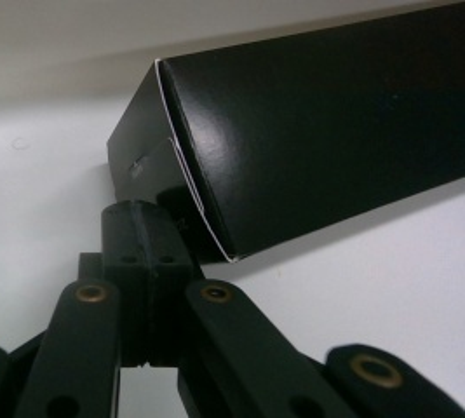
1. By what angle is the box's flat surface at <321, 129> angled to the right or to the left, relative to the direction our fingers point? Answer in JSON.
{"direction": "right", "degrees": 10}
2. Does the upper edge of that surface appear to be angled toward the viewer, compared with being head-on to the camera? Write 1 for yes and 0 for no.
0
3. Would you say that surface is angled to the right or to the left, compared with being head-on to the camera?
Right
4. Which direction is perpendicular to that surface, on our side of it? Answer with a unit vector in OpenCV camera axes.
[0.48, -0.19, -0.86]
